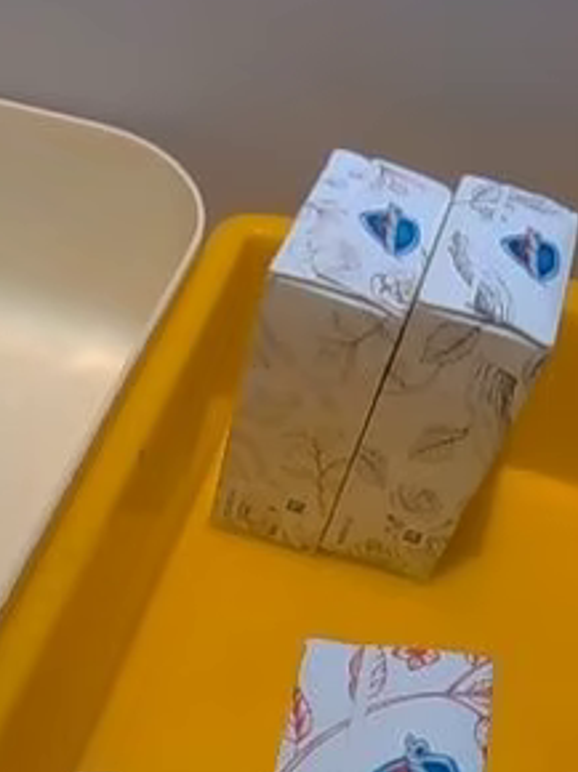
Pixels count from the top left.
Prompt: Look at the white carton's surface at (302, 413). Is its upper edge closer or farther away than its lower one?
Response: Closer

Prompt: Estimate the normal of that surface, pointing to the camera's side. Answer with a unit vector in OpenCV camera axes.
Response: (-0.26, 0.64, -0.73)

